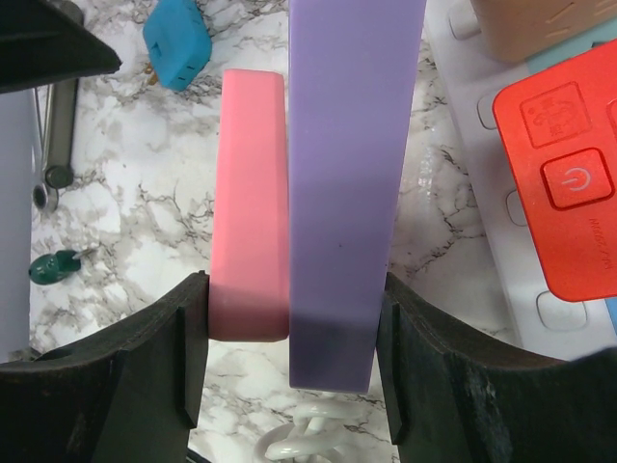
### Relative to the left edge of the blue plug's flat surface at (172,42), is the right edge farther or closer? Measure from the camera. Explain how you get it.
Normal (right, down, forward): [-0.56, 0.03, -0.82]
Result: Closer.

